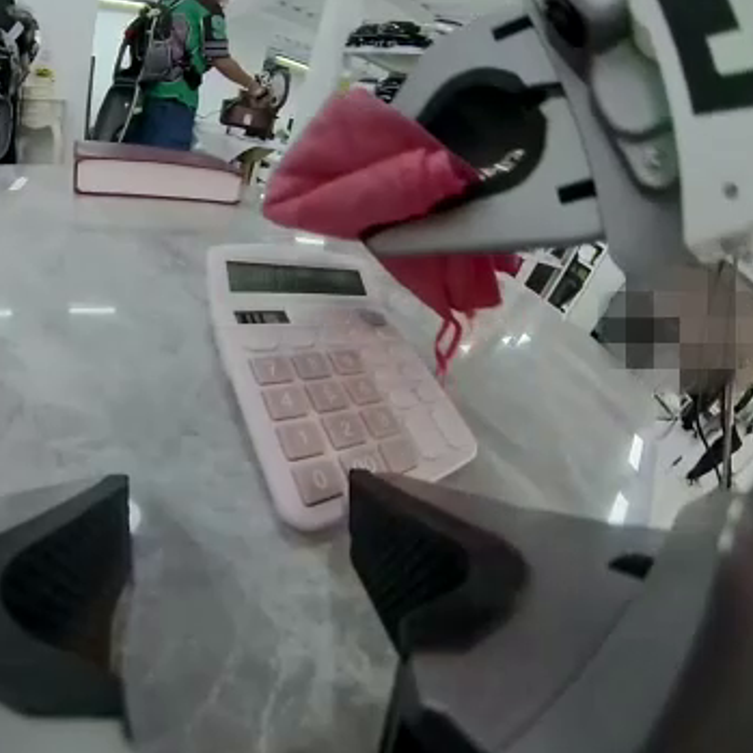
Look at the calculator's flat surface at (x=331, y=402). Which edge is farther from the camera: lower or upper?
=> upper
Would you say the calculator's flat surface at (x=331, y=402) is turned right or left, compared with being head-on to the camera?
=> right
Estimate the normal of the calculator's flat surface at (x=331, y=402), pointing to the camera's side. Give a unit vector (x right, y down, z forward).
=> (0.50, -0.60, -0.62)
